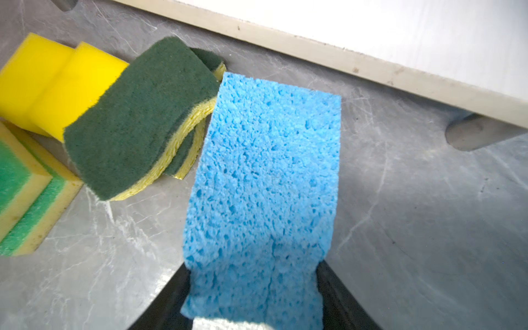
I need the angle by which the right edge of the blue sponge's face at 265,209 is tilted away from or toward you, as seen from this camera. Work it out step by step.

Normal (right, down, forward): (0.10, -0.31, -0.94)
Result: 7 deg away

